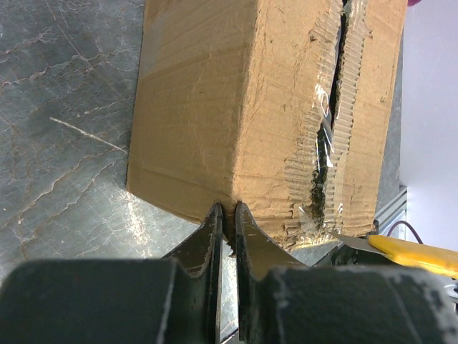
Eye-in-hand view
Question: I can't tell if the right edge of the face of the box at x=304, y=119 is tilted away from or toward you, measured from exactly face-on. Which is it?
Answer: away

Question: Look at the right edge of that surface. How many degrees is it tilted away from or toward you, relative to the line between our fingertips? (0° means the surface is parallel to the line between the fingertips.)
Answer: away by 38°

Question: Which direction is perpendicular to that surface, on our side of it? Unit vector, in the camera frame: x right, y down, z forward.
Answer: (0.61, 0.13, -0.78)

